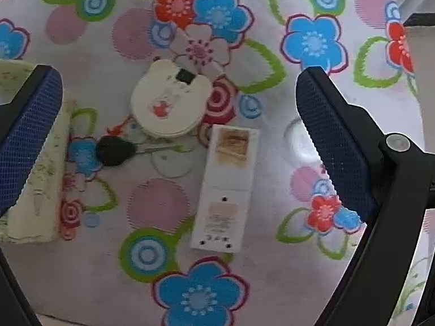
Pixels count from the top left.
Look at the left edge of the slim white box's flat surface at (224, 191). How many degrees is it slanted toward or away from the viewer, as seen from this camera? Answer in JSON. {"direction": "toward", "degrees": 3}
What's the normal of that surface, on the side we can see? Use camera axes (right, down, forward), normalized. [0.04, -0.10, -0.99]
